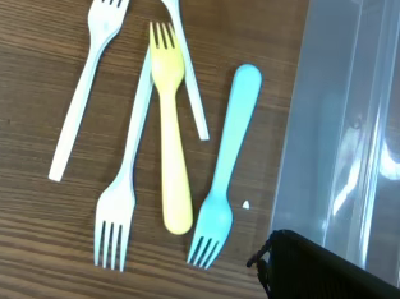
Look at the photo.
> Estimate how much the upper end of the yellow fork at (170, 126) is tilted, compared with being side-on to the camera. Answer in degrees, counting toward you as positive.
-4
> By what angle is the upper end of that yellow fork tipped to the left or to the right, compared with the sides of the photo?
To the left by 4°
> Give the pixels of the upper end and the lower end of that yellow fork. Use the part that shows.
(163, 22) and (177, 234)
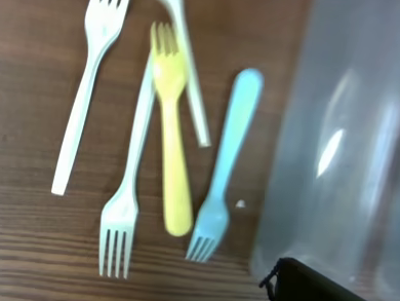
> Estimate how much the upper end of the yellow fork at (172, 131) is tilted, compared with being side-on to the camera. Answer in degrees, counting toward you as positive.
1
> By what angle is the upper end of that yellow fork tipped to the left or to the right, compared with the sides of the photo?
To the left by 4°
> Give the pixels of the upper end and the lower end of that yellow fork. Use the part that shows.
(164, 22) and (179, 235)
